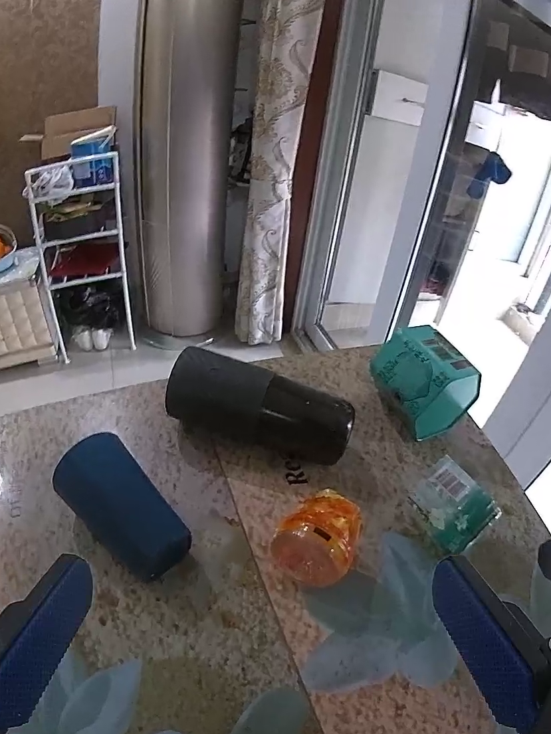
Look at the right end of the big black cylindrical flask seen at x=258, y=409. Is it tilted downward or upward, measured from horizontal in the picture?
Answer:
down
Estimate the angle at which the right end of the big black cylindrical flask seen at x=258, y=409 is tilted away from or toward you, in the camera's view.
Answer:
5° toward
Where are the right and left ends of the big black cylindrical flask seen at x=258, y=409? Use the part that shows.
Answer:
x=349, y=442 and x=168, y=378
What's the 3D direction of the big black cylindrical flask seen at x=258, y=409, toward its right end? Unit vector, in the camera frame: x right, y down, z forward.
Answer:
(0.94, 0.33, -0.08)
